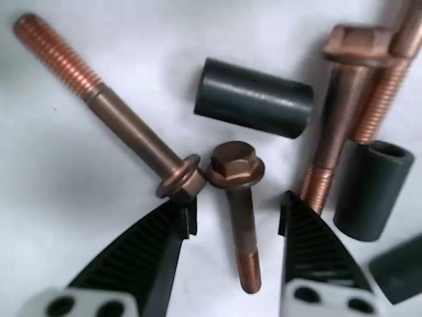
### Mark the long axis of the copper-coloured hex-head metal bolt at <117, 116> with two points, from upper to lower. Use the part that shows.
<20, 17> and <195, 195>

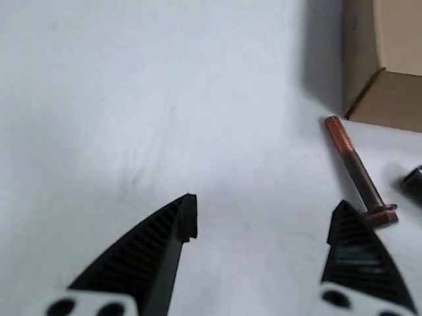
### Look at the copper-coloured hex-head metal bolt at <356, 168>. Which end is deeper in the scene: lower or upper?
the upper end

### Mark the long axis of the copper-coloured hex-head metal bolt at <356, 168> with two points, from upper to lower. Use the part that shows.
<329, 116> and <385, 226>

